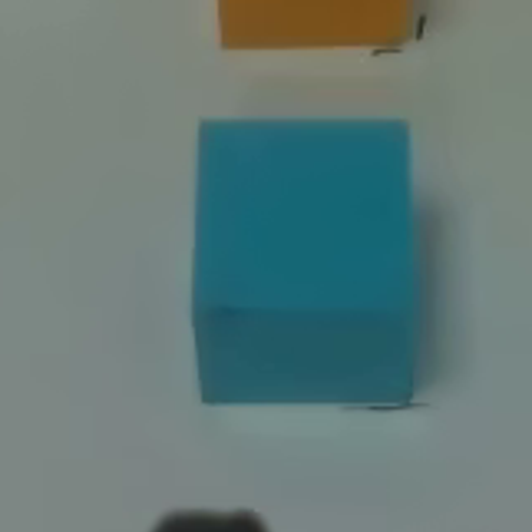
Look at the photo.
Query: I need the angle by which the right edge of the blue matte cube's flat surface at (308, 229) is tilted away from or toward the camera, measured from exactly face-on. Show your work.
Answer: Normal (right, down, forward): (-0.02, -0.48, -0.88)
Result: 0 deg
